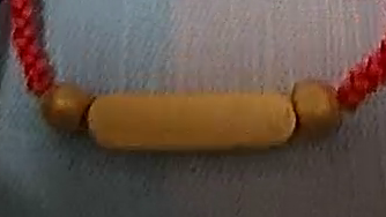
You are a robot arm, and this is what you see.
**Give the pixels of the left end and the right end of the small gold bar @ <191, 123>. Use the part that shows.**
<87, 121> and <295, 120>

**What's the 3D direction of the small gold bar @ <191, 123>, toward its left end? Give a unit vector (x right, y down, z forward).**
x=-0.99, y=0.03, z=0.15

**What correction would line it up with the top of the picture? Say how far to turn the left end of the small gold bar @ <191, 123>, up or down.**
0 deg

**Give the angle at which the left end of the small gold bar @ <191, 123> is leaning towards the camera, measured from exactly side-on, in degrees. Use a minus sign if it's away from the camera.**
-9

